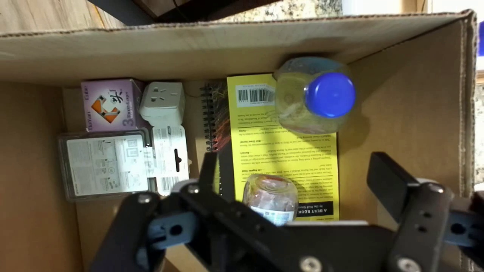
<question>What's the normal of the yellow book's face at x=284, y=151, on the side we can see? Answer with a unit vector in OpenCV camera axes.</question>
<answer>(-0.01, 0.13, -0.99)</answer>
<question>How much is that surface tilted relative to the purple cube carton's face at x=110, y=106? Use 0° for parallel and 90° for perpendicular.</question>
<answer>2 degrees.</answer>
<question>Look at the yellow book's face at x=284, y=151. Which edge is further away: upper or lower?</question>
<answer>Lower.</answer>
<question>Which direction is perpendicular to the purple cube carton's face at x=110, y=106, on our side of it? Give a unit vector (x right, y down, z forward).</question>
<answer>(0.03, 0.14, -0.99)</answer>
